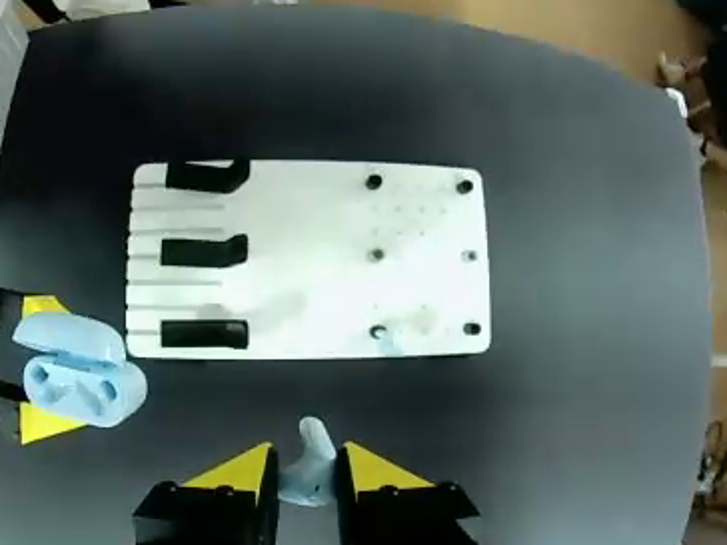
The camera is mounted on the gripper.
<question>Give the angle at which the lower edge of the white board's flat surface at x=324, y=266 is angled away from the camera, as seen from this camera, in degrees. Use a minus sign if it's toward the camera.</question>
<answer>-8</answer>
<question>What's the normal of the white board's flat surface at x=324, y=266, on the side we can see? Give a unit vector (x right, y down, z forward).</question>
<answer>(0.18, -0.12, -0.98)</answer>
